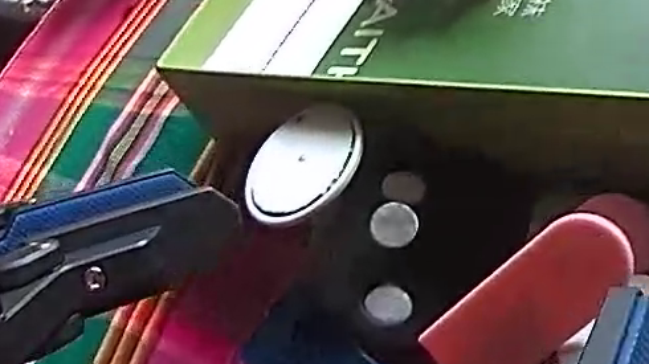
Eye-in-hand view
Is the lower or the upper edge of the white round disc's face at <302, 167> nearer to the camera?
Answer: lower
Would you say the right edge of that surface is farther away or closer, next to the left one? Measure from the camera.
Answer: closer
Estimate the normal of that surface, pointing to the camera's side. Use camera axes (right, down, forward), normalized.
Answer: [-0.55, -0.56, -0.62]
